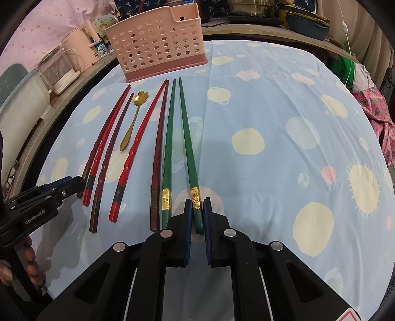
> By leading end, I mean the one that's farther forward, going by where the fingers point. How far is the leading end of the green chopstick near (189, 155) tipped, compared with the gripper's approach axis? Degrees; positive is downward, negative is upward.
-44
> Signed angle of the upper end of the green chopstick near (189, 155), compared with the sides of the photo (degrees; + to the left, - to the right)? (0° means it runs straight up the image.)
8
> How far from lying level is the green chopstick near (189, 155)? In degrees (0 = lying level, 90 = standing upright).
0 degrees
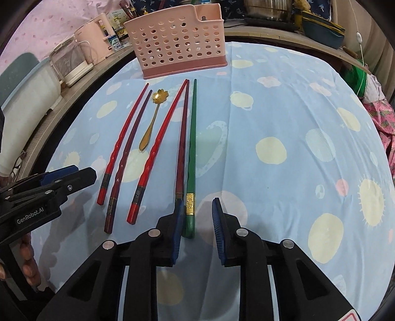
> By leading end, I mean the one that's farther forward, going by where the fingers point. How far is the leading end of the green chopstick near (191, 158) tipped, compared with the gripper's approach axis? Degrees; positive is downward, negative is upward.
-45
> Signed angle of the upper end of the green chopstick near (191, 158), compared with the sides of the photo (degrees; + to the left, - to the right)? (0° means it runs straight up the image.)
-2
